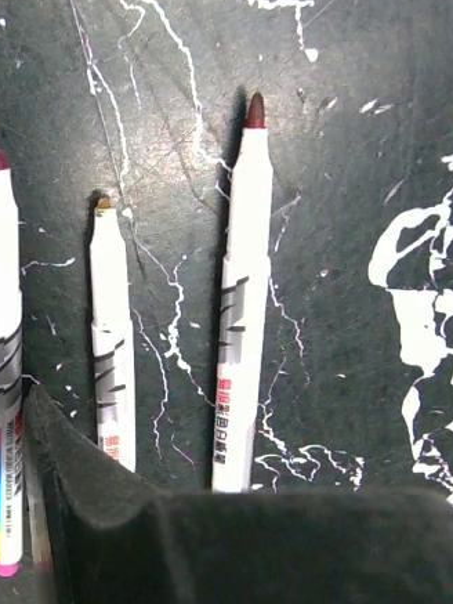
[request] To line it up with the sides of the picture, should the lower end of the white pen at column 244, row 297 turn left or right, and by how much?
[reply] Turn it right by 4 degrees
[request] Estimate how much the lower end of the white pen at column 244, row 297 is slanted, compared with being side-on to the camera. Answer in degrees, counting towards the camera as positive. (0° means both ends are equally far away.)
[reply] -27
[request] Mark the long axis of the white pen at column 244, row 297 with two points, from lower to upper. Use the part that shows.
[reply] column 230, row 493 and column 258, row 93
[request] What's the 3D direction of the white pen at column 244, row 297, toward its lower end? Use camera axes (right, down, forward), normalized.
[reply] [-0.04, 0.91, 0.42]
